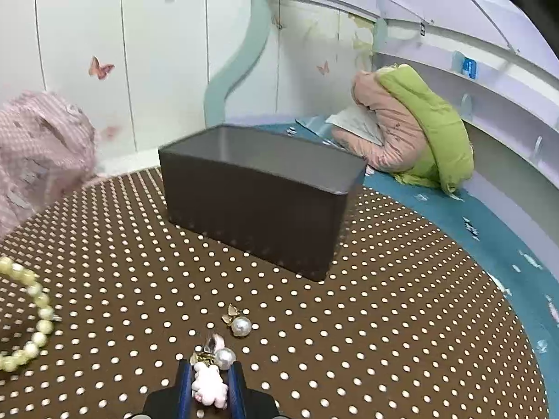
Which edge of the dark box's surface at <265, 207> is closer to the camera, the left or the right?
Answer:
The right edge.
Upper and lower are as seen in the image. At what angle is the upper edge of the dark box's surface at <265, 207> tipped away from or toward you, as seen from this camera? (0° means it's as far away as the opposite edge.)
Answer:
28 degrees toward me.
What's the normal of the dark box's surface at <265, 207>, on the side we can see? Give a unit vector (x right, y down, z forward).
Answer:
[-0.42, 0.41, -0.81]
